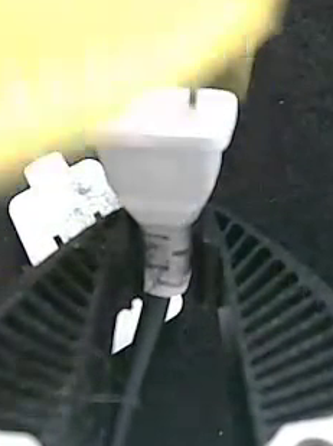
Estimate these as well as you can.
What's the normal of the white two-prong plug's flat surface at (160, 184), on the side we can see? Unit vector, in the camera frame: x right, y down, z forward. (-0.12, 0.71, -0.69)
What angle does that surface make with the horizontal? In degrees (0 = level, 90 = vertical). 48°.
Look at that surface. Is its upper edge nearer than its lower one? Yes.
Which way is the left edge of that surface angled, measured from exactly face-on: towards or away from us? Away.
